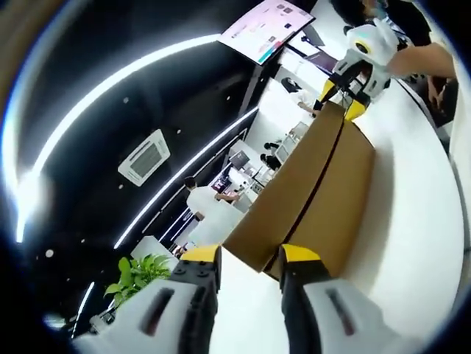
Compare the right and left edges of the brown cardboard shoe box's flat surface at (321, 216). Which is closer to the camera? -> left
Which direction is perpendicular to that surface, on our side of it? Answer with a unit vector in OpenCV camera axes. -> [0.23, -0.30, -0.93]
